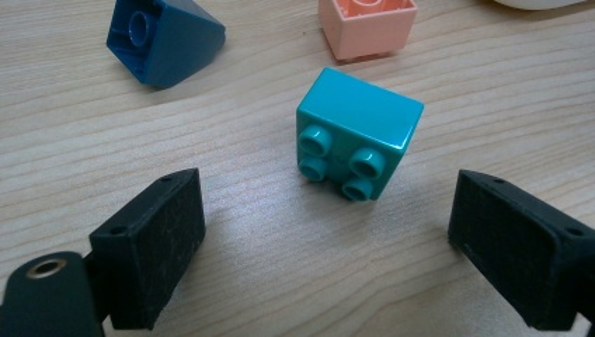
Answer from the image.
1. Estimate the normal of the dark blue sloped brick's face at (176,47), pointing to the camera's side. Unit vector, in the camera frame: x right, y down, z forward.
[0.66, 0.67, -0.35]
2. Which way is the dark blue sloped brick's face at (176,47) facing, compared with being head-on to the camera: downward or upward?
downward
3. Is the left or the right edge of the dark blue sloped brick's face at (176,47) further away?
the right edge
